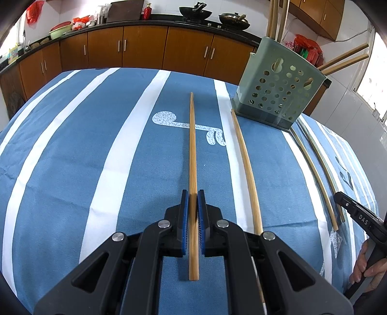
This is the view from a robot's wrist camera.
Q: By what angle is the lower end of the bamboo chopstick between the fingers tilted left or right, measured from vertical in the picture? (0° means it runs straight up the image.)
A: Right by 1 degree
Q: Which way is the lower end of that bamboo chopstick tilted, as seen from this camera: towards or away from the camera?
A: Towards
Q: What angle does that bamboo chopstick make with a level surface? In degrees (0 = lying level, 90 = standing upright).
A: 1 degree
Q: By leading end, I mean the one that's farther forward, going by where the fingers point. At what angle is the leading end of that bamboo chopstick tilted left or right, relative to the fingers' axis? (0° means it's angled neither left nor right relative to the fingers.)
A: 0 degrees
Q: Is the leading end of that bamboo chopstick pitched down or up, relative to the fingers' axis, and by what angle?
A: Up by 34 degrees
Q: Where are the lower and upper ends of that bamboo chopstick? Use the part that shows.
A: (194, 280) and (192, 92)
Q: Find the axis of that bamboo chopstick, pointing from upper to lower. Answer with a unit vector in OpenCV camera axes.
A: x=0.01, y=0.76, z=-0.65
